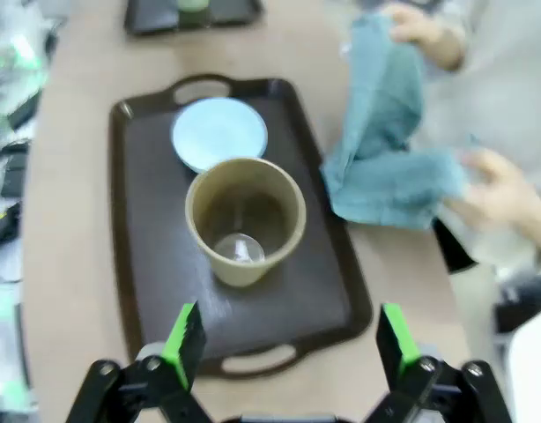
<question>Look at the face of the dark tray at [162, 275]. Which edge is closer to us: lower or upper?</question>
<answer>lower</answer>
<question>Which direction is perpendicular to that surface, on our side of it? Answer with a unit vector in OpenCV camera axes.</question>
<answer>[0.14, -0.38, -0.92]</answer>
